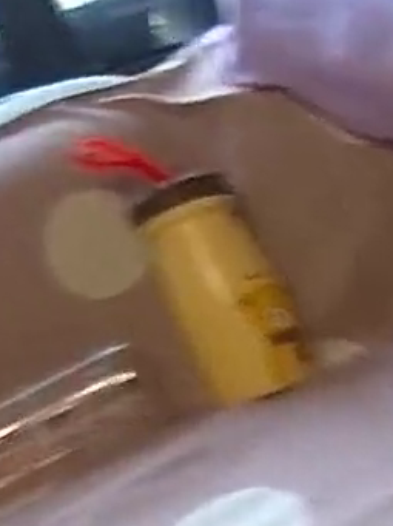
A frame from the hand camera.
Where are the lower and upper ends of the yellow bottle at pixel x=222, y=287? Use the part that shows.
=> x=272, y=395 and x=168, y=181
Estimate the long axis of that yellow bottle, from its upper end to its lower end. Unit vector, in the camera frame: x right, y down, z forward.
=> x=0.40, y=0.88, z=-0.27
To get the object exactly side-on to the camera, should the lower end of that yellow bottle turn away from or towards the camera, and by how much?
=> turn it away from the camera by 14°
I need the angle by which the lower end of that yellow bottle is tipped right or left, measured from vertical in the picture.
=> right by 26°
